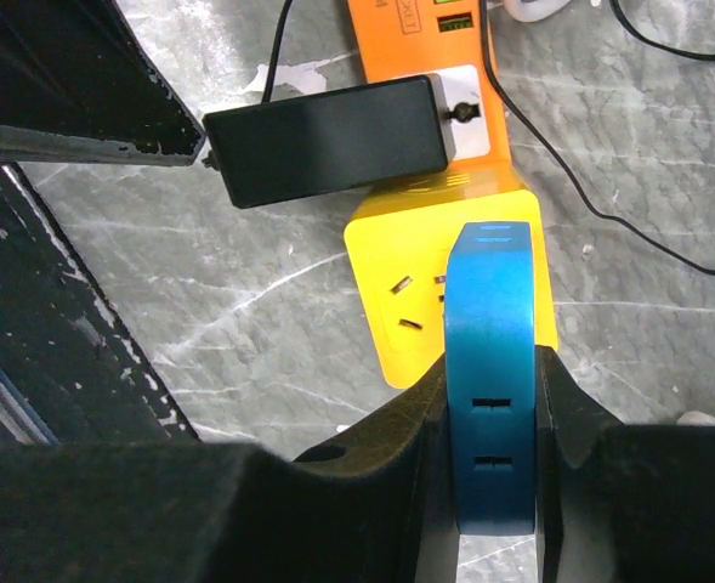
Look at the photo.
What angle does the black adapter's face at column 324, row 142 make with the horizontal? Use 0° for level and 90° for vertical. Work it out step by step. Normal (right, down, forward): [-0.20, 0.34, -0.92]
Up: [-0.18, 0.36, -0.92]
Result: 2 deg.
